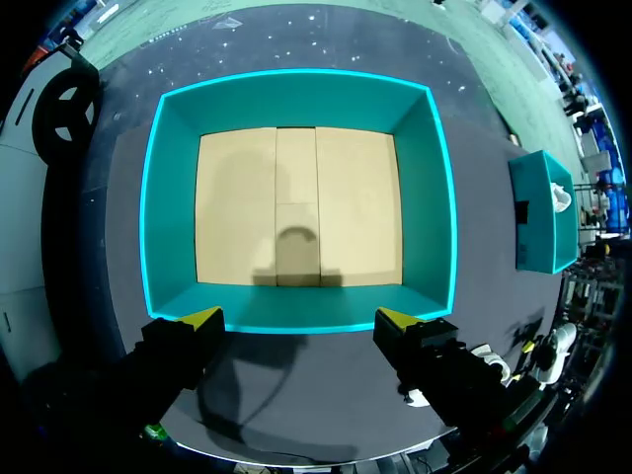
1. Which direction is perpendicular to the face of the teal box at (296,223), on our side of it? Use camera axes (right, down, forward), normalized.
(0.07, 0.02, -1.00)
